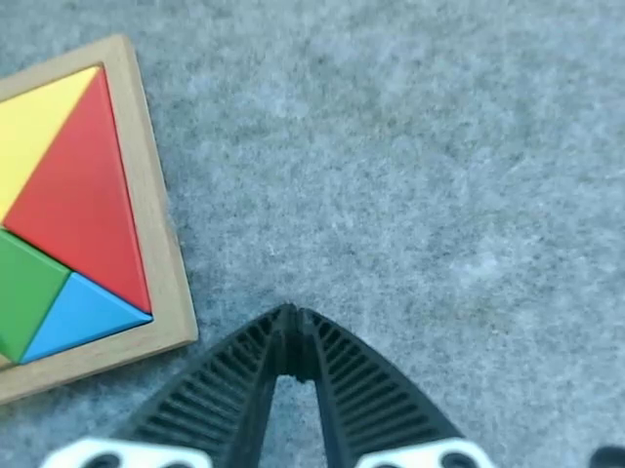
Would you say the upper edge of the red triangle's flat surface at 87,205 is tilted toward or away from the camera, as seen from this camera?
away
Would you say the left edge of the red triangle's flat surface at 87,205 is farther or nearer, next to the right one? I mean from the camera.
farther
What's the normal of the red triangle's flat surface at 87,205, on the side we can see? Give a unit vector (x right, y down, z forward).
x=-0.16, y=-0.23, z=-0.96
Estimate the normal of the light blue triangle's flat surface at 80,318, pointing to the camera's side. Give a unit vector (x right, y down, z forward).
x=-0.16, y=-0.19, z=-0.97
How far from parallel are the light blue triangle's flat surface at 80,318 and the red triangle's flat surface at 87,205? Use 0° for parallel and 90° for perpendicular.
2 degrees
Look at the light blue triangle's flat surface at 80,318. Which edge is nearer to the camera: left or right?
right
